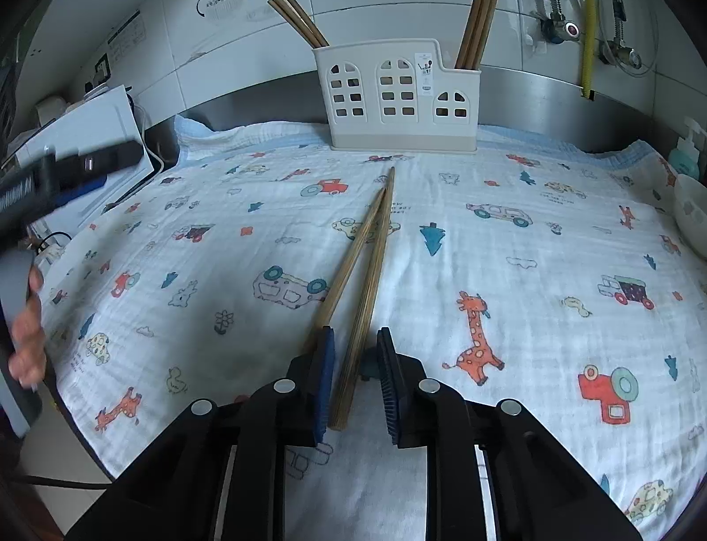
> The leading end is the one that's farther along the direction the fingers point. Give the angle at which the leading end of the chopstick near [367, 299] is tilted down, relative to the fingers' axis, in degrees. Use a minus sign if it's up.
-31
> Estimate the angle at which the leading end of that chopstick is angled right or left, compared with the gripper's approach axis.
14° right
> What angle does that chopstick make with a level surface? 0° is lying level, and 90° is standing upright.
1°
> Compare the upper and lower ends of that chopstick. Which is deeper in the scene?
The upper end
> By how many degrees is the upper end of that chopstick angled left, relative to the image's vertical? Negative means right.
-13
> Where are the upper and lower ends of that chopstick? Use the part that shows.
[394, 167] and [335, 429]
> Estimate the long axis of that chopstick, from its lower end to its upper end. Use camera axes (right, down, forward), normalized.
[0.21, -0.71, 0.67]
